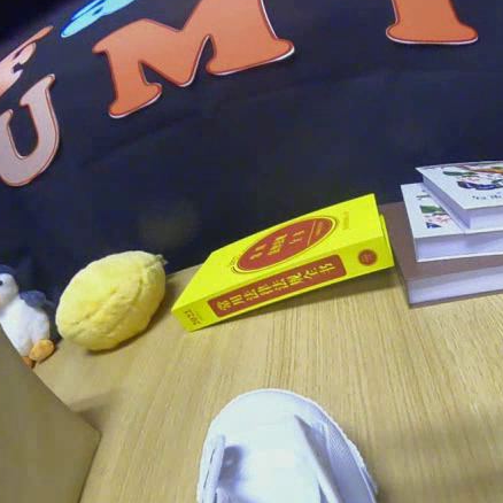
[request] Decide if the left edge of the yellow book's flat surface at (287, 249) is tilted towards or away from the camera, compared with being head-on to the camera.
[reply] Away from the camera
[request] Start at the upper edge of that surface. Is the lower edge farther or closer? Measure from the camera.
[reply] Closer
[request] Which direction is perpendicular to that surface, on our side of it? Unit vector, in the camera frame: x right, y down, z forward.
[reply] [-0.48, -0.82, -0.31]
